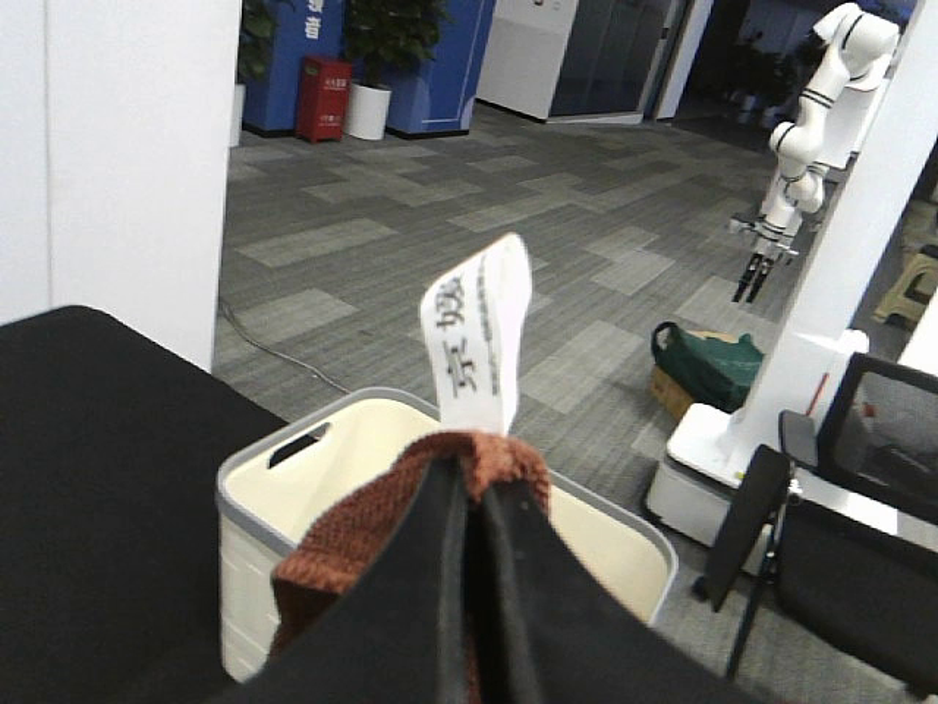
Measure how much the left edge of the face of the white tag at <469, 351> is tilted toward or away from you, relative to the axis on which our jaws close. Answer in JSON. {"direction": "away", "degrees": 33}
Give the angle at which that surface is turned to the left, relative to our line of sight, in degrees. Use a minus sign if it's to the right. 32
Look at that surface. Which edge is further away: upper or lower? The upper edge.
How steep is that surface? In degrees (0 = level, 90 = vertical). 66°.
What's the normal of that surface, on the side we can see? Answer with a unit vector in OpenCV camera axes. (-0.52, -0.16, -0.84)
